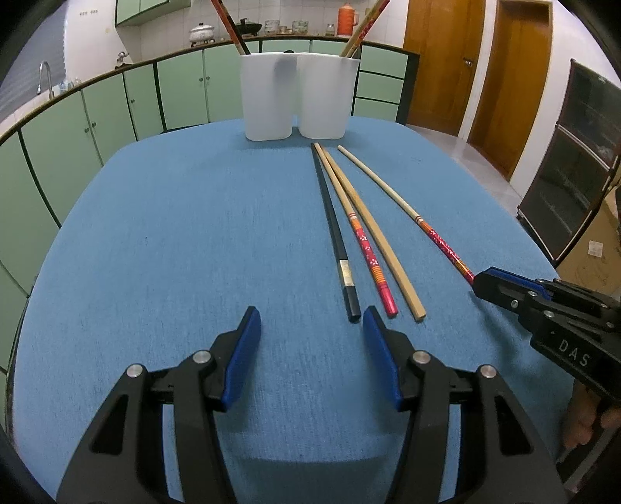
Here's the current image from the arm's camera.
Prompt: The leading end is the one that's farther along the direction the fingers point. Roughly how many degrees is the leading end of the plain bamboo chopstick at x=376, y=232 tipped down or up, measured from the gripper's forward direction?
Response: up by 34°

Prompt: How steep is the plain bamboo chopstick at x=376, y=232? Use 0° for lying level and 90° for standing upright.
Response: 0°

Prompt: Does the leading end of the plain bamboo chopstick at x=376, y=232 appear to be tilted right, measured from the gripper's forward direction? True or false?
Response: false

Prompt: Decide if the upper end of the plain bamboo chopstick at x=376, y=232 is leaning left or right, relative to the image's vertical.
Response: left

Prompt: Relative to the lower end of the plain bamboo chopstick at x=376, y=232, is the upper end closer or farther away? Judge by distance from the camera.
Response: farther away

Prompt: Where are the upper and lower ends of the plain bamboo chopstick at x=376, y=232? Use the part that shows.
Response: x=322, y=149 and x=422, y=319

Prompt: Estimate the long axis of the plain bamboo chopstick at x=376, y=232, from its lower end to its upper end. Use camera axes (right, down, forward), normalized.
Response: x=-0.23, y=-0.73, z=0.64

